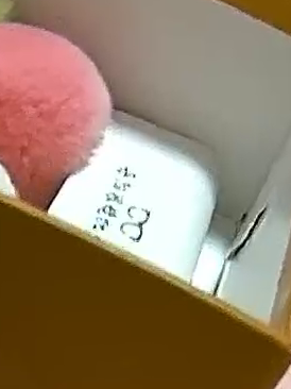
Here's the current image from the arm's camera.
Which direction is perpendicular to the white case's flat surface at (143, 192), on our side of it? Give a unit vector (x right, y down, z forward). [0.37, -0.73, -0.57]
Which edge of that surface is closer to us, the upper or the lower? The lower edge
